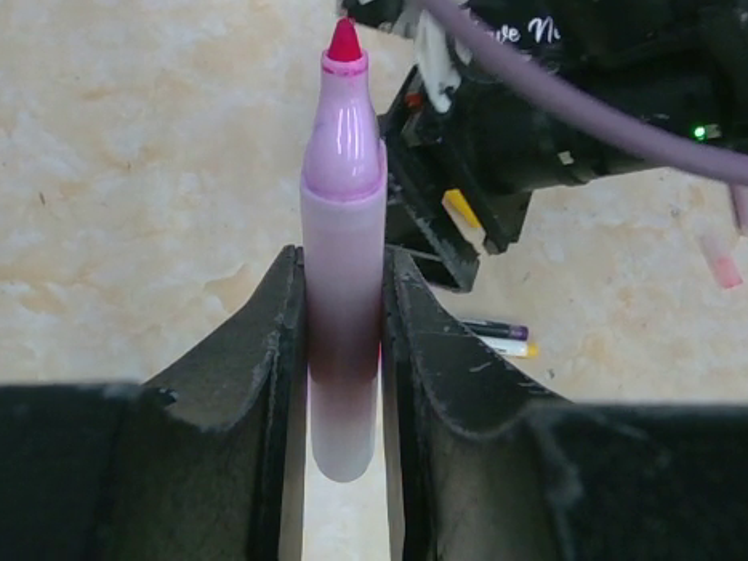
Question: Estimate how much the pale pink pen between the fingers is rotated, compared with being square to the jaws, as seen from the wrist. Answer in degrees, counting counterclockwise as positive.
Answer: -1

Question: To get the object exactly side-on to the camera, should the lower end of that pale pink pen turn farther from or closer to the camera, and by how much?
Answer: Turn it closer to the camera by 40 deg.

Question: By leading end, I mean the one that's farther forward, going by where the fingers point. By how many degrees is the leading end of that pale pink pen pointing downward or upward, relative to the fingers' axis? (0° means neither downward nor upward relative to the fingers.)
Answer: Up by 70 deg.

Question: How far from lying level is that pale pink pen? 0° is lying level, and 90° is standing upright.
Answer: 57 deg.

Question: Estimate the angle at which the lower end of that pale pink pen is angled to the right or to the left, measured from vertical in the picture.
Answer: Left by 1 deg.

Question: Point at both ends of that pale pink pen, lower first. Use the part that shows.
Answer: (341, 481) and (347, 20)

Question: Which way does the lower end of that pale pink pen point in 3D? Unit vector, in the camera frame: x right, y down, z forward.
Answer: x=-0.03, y=0.78, z=0.62

